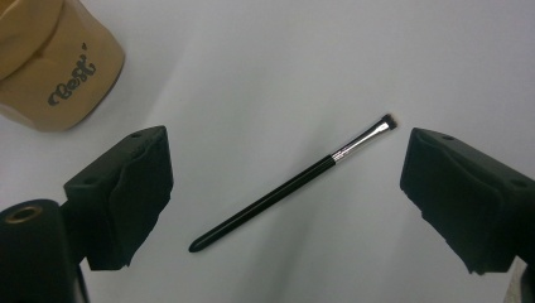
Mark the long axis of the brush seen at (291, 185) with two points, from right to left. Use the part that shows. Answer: (393, 119) and (189, 251)
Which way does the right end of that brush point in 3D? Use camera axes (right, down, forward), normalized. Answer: (0.84, -0.53, 0.07)
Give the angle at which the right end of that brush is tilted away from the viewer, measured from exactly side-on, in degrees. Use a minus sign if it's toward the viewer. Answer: 5
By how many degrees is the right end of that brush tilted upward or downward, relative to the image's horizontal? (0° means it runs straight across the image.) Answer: 33° upward
